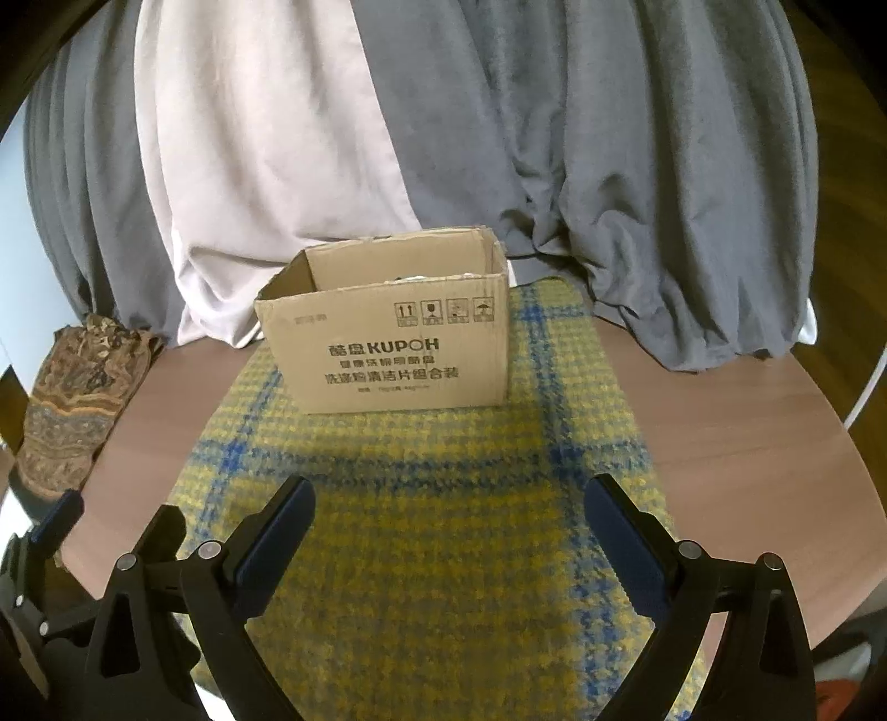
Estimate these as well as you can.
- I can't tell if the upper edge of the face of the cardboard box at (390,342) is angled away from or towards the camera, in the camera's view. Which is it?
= Towards.
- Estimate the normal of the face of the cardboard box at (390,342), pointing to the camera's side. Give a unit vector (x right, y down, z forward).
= [-0.02, 0.63, -0.78]
